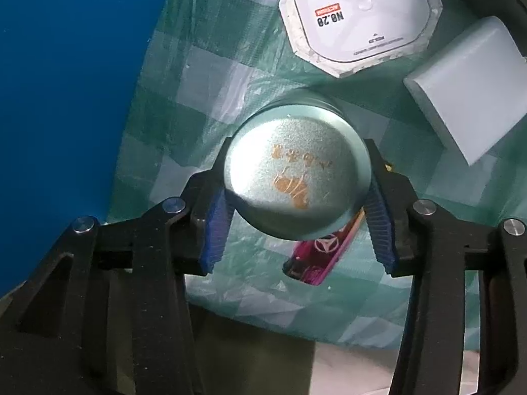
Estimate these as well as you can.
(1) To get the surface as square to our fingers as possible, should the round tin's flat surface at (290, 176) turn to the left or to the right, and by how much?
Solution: 0°
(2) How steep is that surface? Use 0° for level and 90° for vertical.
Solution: 9°
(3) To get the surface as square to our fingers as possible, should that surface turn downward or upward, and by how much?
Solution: turn it downward by 23°
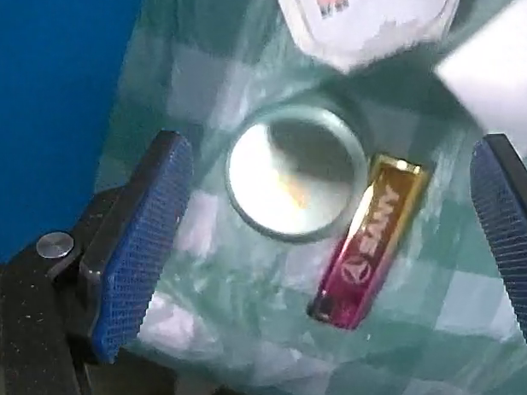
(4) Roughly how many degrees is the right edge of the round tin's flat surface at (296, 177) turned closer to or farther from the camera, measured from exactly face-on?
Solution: closer to the camera by 10°
